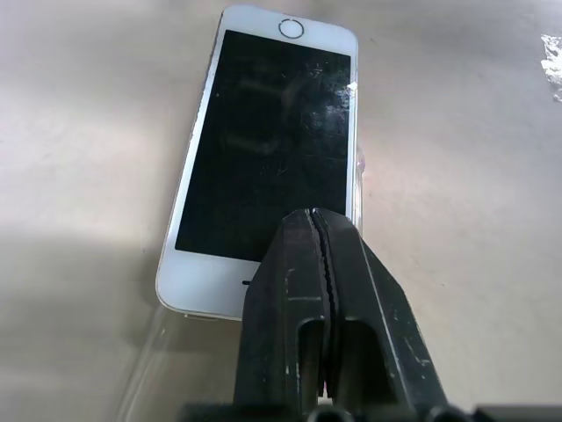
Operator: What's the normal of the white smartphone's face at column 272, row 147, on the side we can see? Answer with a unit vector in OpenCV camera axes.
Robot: (0.16, -0.38, -0.91)
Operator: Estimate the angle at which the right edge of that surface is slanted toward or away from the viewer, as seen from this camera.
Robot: Away by 10°
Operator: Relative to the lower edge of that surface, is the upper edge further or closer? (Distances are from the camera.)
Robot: Further
